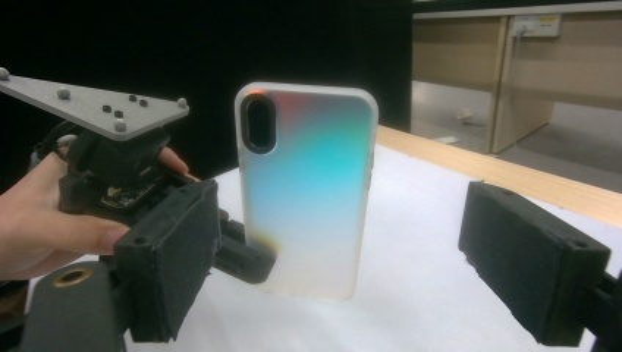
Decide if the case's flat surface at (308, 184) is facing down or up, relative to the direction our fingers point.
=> down
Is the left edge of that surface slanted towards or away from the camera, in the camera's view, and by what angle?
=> 6 degrees away from the camera
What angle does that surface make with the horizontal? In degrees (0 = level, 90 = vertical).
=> 86 degrees
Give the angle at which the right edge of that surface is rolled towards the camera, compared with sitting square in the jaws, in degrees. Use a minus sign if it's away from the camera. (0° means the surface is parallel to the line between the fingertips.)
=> 5
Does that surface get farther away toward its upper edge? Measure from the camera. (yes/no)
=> no
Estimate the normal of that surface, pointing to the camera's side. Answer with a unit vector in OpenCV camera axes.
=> x=-0.09, y=0.45, z=-0.89
